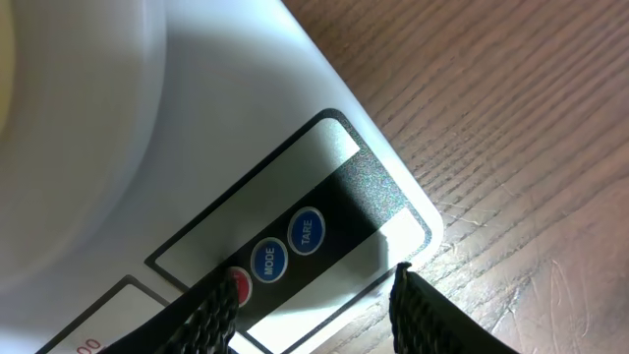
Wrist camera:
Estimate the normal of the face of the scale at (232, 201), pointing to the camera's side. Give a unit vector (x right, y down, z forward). x=0.16, y=0.29, z=-0.94
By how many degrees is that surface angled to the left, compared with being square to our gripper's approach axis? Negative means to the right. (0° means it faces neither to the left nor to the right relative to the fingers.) -10
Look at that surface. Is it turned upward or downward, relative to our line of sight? Downward.
